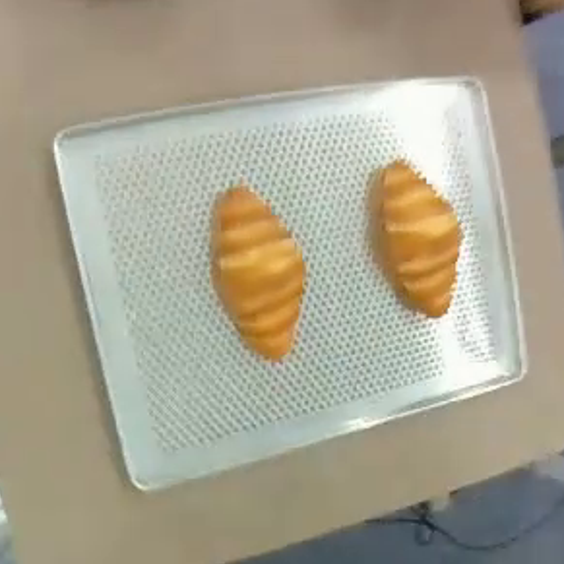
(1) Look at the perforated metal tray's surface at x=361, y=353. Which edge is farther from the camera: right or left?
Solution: The right edge
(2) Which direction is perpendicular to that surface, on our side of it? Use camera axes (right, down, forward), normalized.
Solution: x=0.33, y=0.01, z=-0.95
